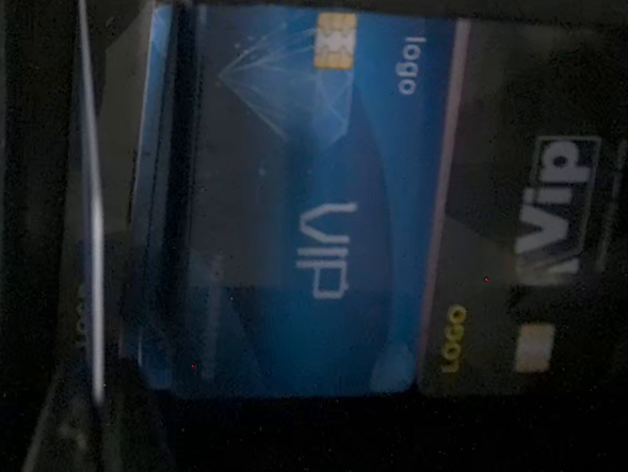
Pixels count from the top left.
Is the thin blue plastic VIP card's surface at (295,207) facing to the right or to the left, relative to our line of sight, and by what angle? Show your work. Normal (right, down, forward): [0.33, 0.41, -0.85]
Result: 20° right
